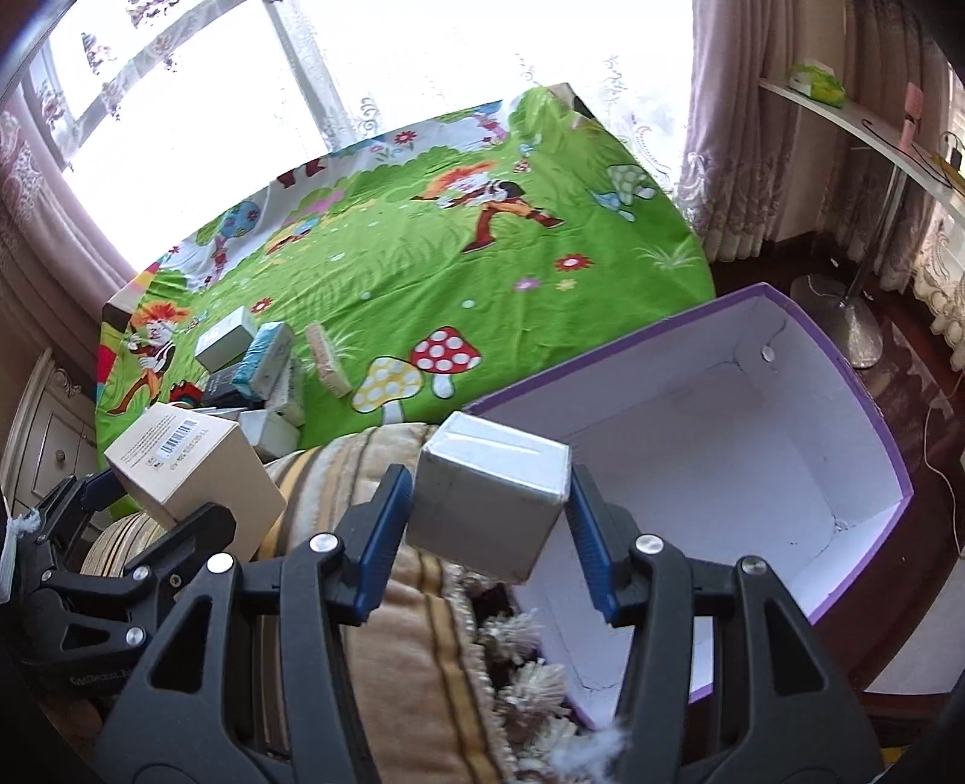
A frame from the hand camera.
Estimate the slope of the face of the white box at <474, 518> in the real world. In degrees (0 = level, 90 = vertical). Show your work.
Normal (right, down, forward): [-0.28, 0.24, -0.93]
Up: [-0.23, -0.53, -0.82]
Result: 46 degrees.

